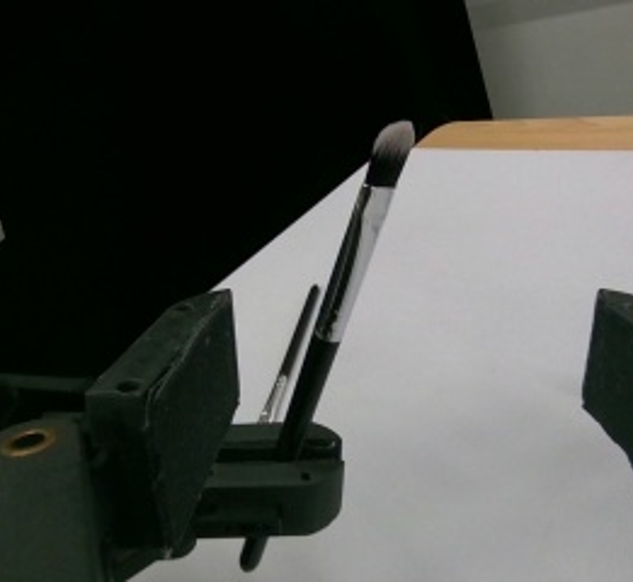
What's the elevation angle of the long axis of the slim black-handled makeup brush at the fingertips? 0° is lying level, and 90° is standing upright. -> 49 degrees
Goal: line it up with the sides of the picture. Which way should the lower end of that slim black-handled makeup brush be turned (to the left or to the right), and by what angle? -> Turn it to the right by 19 degrees
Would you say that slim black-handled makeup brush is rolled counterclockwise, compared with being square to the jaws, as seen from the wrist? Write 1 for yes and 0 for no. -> 0
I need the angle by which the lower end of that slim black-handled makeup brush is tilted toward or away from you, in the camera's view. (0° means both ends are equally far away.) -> Away from me by 34 degrees
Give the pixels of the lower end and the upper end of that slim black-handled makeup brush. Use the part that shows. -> (283, 460) and (402, 120)
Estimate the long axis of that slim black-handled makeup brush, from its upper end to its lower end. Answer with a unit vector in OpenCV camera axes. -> x=-0.26, y=0.81, z=0.52
